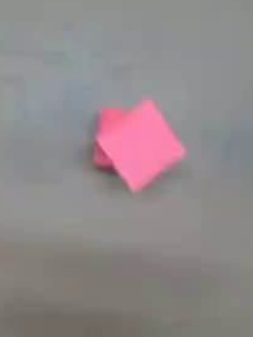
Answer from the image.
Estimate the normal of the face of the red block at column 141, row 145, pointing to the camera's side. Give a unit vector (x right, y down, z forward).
x=0.12, y=0.03, z=-0.99

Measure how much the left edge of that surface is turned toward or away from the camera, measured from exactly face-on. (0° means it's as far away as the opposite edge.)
9 degrees toward.

